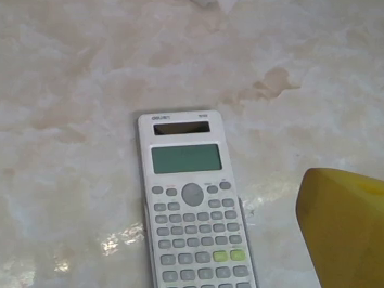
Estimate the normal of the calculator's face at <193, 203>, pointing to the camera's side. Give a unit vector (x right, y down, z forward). x=0.21, y=-0.24, z=-0.95
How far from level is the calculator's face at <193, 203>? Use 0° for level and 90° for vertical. 1°.
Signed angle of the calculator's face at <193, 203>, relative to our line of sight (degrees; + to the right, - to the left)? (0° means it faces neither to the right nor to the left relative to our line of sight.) 13
